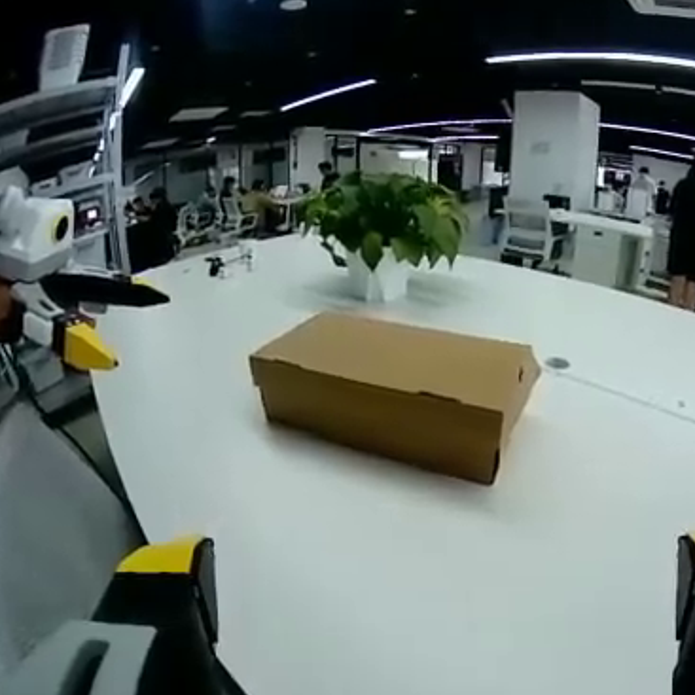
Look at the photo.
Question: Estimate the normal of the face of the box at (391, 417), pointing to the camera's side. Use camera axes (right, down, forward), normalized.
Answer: [-0.53, 0.40, -0.75]

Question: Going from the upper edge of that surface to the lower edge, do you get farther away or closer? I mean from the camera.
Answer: farther away

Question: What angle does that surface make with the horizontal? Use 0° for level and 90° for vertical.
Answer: 89°

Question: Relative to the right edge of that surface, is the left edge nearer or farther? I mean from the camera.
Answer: farther

